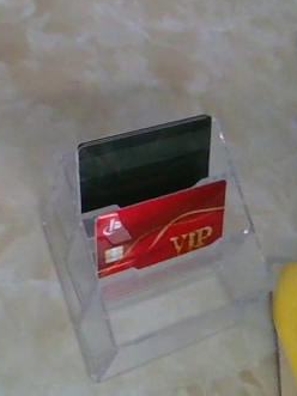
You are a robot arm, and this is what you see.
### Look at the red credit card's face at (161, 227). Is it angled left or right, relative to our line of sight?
right

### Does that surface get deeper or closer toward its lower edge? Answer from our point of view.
deeper

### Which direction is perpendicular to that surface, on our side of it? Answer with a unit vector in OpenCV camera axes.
[0.54, 0.44, -0.71]

